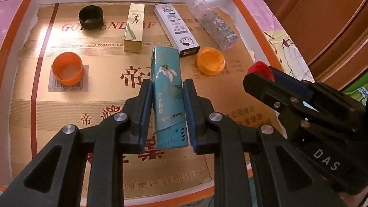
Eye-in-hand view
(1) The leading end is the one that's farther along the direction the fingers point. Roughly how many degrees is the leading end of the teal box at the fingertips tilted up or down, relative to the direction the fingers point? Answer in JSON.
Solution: {"direction": "up", "degrees": 37}
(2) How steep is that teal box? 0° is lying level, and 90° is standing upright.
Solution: 2°
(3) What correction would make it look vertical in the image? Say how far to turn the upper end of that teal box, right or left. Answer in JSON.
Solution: {"turn": "right", "degrees": 4}
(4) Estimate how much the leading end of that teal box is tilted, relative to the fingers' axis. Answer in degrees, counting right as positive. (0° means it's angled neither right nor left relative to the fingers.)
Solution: -4
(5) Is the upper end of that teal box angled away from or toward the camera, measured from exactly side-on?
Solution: away
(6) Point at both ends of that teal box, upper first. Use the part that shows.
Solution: [164, 46] and [171, 148]
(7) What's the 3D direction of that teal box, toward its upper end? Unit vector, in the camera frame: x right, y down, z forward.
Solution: (-0.10, -0.95, 0.28)
